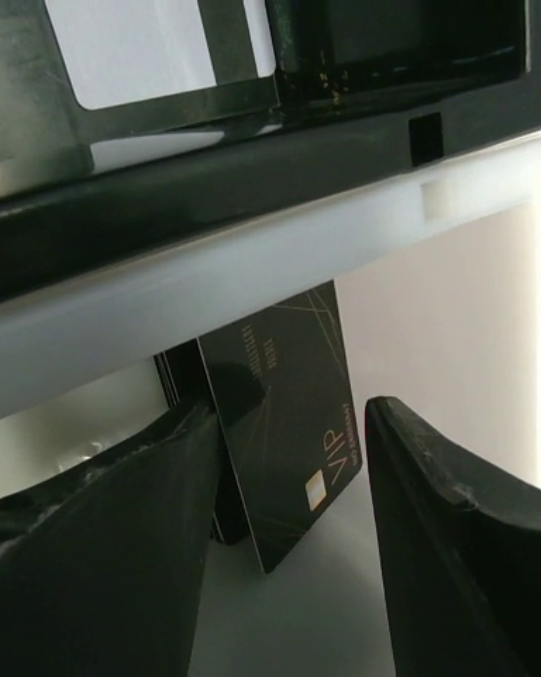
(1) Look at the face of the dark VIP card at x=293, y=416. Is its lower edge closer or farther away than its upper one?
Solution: farther away
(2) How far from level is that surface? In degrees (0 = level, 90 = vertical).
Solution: 11°
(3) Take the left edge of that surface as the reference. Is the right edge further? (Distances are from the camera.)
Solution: yes
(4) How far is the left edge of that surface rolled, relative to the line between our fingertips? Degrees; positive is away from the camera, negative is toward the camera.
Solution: -45
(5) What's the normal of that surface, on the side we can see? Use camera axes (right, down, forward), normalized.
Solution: x=0.67, y=0.23, z=-0.70
